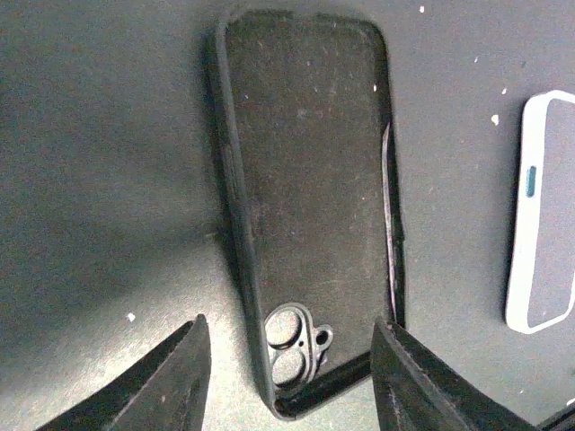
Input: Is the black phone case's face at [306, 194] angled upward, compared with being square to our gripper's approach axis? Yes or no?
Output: Yes.
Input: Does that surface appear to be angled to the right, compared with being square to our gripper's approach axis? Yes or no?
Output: Yes.
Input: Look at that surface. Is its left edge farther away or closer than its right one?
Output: Closer.
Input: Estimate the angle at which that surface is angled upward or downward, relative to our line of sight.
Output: Down by 3 degrees.
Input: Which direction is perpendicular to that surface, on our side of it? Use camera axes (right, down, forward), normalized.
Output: x=0.53, y=0.09, z=-0.84
